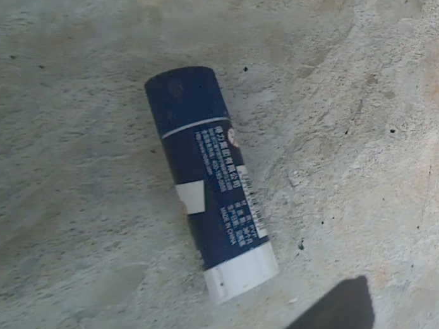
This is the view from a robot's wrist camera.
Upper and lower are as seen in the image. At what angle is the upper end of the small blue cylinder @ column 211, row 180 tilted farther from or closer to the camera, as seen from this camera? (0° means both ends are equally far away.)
7 degrees farther

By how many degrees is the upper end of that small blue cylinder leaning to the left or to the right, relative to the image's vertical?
16 degrees left

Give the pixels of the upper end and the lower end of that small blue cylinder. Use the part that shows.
column 180, row 68 and column 244, row 291

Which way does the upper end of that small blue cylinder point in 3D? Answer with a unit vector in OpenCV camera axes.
(-0.29, -0.95, 0.14)

